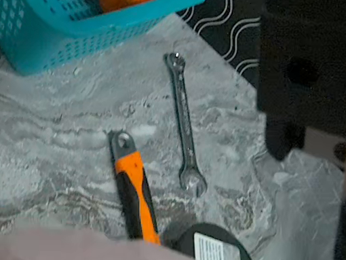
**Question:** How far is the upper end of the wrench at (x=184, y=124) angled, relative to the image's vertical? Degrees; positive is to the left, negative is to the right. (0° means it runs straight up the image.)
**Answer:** 7

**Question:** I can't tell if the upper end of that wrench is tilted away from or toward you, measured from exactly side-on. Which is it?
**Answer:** Away from me.

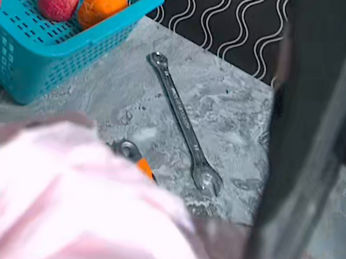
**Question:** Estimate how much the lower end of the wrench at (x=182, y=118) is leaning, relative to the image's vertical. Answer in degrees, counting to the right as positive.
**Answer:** 22

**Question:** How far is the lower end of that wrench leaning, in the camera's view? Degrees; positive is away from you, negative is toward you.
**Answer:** -38

